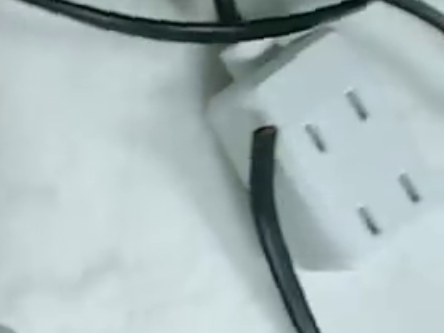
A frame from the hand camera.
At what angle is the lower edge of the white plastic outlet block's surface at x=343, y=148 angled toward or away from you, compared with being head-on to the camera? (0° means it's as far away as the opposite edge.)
8 degrees toward

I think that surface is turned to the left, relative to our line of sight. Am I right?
nope

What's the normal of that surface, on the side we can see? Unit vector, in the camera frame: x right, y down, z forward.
[0.48, -0.10, -0.87]

